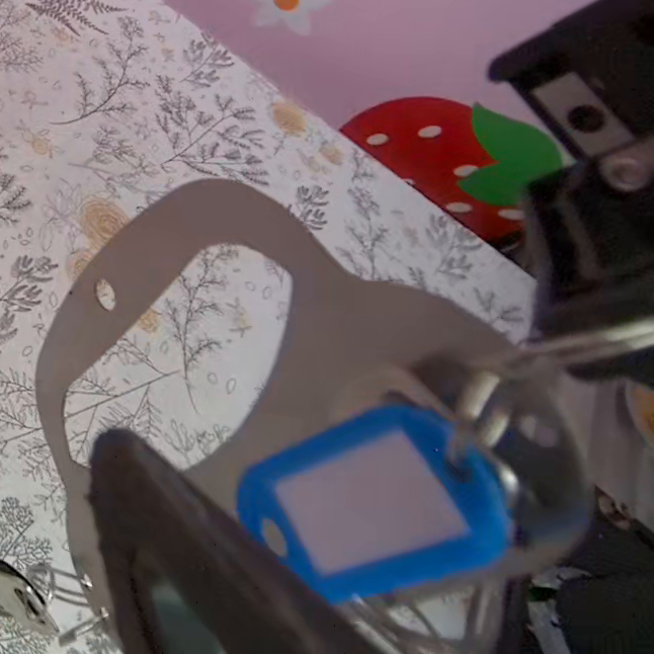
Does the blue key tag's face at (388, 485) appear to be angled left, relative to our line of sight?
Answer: yes
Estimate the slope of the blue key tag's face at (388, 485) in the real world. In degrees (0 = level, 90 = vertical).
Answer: 87°
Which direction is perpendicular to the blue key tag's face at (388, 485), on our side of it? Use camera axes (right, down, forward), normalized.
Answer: [-0.65, -0.06, -0.75]
